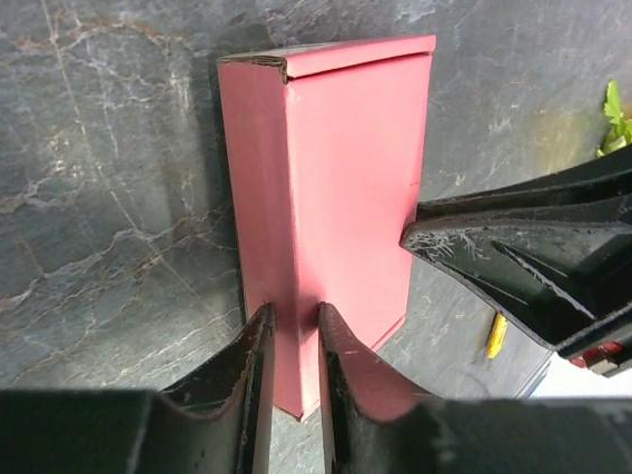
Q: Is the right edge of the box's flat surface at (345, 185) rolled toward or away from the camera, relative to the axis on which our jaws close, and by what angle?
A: Away by 49 degrees
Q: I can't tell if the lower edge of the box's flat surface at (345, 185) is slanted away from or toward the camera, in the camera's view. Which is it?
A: Away
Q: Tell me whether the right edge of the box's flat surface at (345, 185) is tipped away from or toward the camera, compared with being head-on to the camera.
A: Away
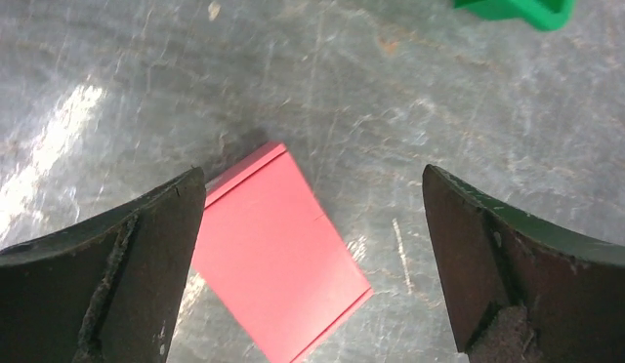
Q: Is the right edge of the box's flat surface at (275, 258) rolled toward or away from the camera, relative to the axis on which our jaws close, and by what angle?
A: Away by 24 degrees
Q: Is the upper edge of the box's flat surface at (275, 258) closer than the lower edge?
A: Yes
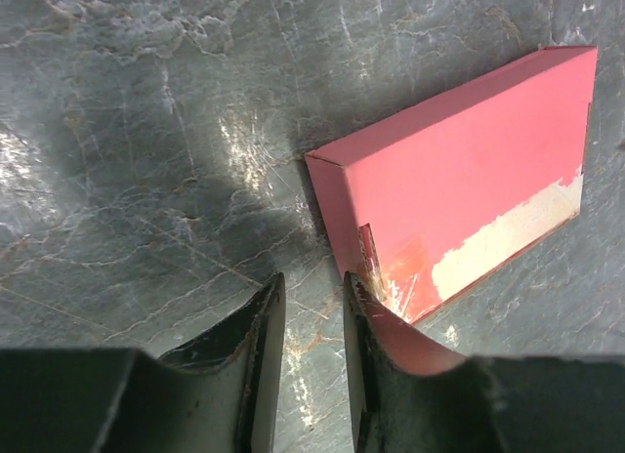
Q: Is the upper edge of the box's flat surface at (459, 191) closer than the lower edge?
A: Yes
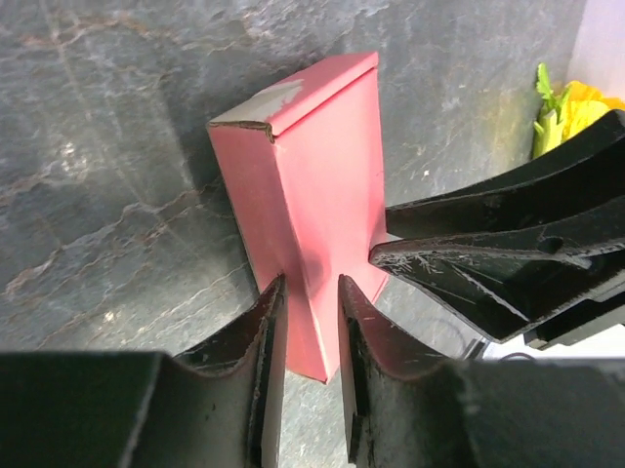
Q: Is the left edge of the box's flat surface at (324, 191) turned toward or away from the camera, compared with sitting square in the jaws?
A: Toward
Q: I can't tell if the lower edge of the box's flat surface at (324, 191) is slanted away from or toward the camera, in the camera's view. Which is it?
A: Away
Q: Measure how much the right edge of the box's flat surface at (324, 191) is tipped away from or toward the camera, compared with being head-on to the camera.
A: Away by 61 degrees
